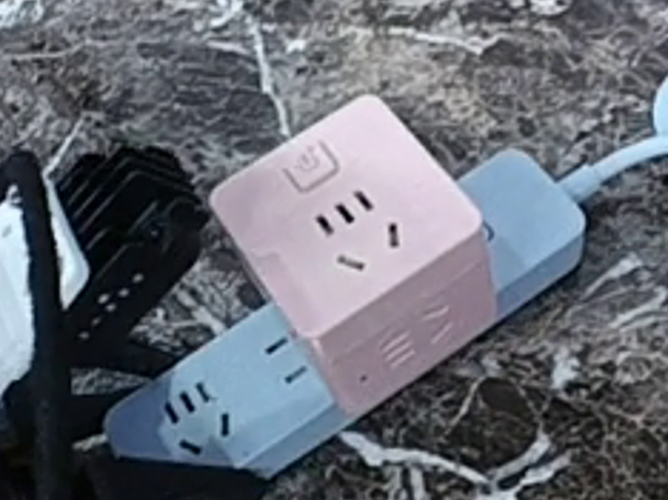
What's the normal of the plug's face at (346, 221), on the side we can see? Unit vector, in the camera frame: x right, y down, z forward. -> x=-0.13, y=-0.39, z=-0.91
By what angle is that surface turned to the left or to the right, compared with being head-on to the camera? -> to the left by 7 deg
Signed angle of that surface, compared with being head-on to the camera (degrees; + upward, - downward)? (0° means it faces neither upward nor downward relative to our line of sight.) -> 25
